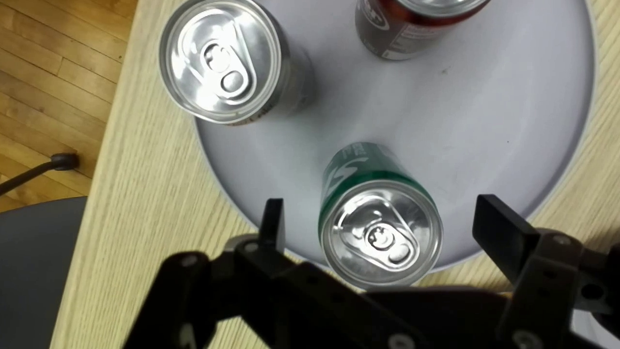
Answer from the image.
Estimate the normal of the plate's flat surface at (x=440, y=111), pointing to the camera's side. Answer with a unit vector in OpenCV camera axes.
(-0.08, 0.17, -0.98)
